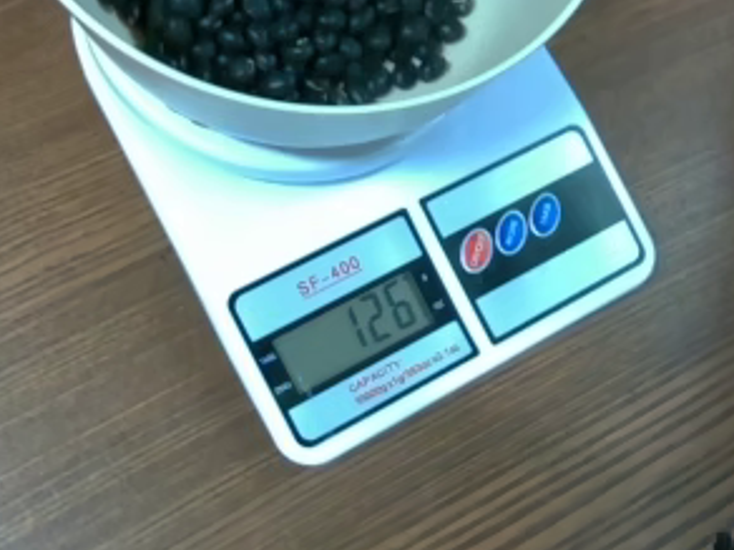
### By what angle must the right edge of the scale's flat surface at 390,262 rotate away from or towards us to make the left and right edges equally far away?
Turn it towards us by 12°.

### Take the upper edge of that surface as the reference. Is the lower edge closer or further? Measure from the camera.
Closer.

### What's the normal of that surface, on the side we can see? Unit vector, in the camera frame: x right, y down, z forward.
[0.18, -0.14, -0.97]

